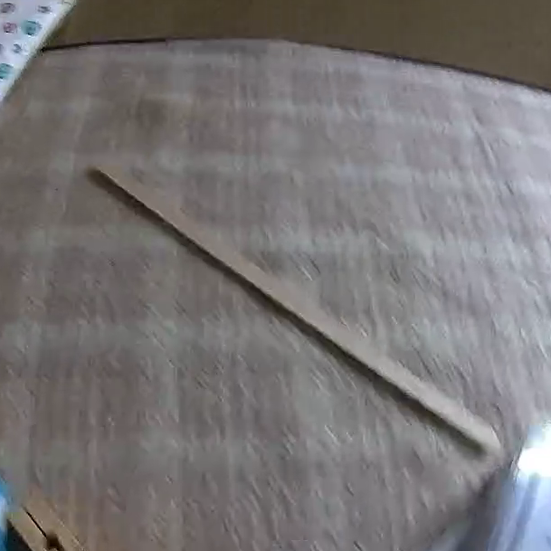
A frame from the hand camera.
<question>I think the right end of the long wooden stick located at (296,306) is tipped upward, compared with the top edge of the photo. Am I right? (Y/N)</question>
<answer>N</answer>
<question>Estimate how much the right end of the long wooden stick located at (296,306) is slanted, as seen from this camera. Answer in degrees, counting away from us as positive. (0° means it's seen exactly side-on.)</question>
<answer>-18</answer>
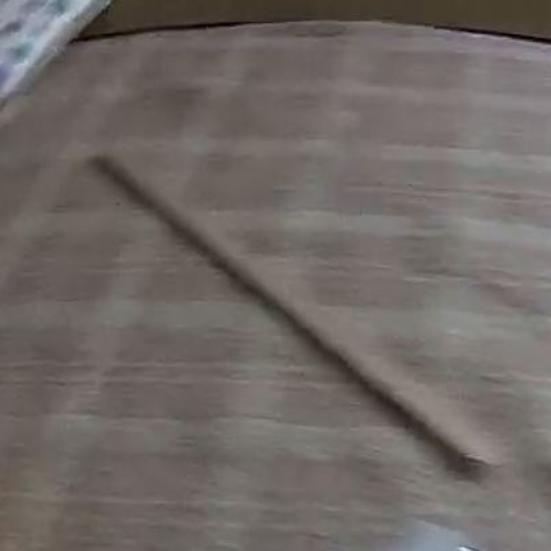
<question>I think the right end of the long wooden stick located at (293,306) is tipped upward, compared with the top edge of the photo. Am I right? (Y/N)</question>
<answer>N</answer>
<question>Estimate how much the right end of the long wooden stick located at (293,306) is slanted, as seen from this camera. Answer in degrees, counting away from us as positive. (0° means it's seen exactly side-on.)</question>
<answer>-42</answer>
